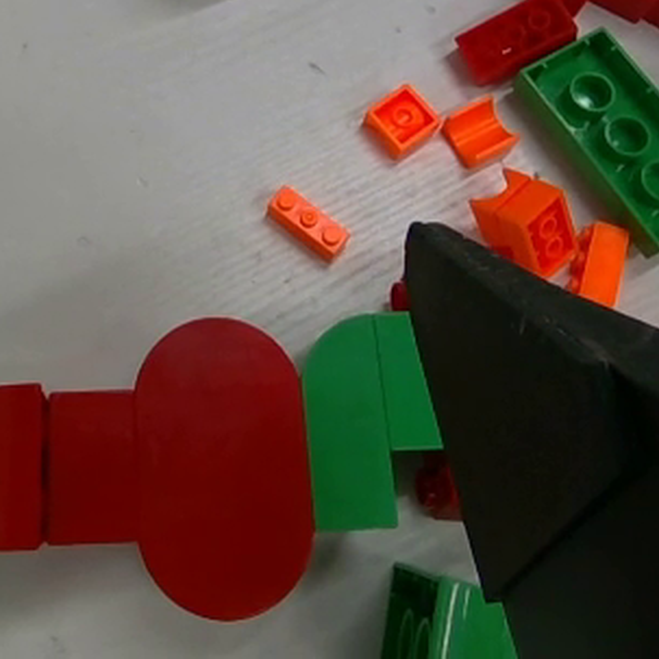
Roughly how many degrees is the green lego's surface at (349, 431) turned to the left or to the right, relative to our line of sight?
Right by 11°
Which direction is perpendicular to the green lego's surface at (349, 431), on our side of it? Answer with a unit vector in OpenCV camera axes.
(0.17, -0.19, -0.97)
